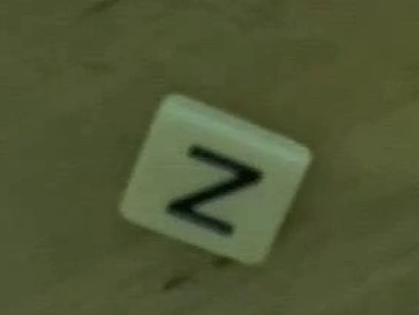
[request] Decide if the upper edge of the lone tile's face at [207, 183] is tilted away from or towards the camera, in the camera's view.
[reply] Towards.
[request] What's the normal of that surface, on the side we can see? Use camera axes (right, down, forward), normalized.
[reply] [-0.27, 0.45, -0.85]
